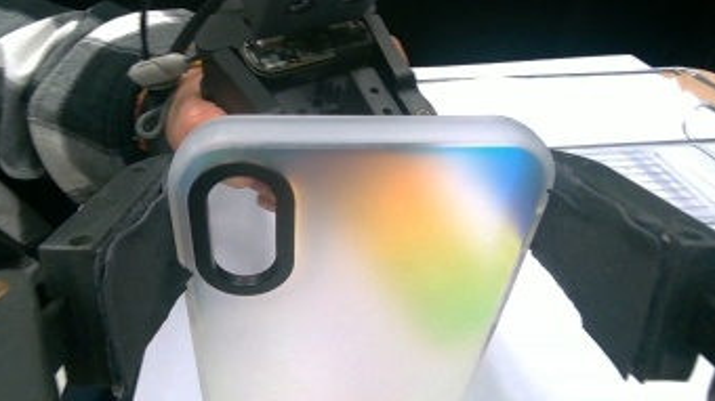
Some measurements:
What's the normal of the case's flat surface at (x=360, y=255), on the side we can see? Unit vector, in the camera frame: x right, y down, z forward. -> x=0.14, y=0.53, z=-0.84
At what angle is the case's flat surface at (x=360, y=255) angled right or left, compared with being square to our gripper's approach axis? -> Right by 4°
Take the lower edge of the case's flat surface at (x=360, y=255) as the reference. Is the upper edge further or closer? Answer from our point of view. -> Closer
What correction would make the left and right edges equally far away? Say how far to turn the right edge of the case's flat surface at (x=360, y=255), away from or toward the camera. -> Turn it toward the camera by 10°
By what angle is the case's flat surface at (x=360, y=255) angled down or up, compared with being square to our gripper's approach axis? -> Down by 8°
